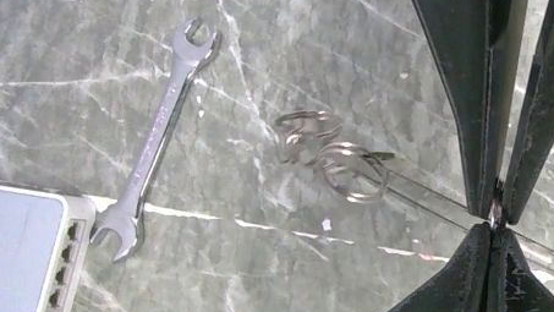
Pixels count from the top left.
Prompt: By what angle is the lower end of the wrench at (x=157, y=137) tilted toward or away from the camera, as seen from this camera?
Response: away by 1°

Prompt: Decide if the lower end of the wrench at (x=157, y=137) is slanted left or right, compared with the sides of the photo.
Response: left

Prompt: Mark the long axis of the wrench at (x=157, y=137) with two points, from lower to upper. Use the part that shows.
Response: (x=107, y=260) and (x=204, y=22)

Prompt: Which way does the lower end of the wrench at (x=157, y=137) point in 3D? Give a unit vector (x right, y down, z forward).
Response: [-0.33, 0.94, -0.01]

